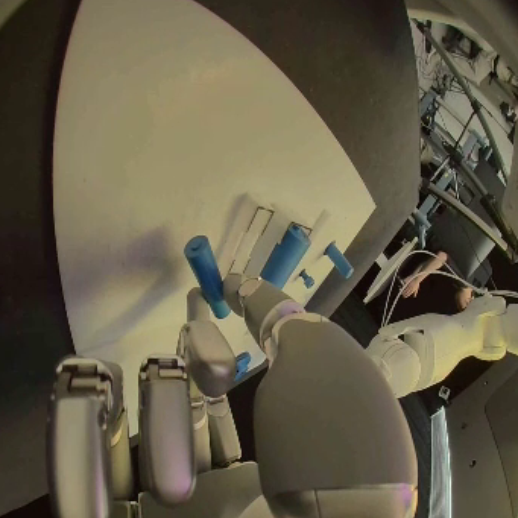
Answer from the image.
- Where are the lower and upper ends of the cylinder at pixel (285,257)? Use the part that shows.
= (267,283) and (303,230)
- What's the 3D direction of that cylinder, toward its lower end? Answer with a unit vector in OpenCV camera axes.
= [-0.55, 0.73, 0.40]
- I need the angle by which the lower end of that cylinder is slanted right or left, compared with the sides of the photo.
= 34 deg left
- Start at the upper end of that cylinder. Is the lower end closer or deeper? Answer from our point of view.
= deeper
